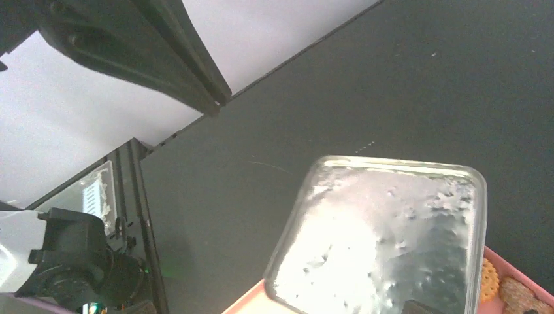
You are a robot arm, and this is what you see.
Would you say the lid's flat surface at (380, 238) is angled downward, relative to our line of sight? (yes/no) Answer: No.
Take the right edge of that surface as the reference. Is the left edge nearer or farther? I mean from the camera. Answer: Farther.
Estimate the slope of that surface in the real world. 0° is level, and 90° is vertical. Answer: 10 deg.
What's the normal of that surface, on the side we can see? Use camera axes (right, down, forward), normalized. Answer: [-0.48, -0.57, -0.66]
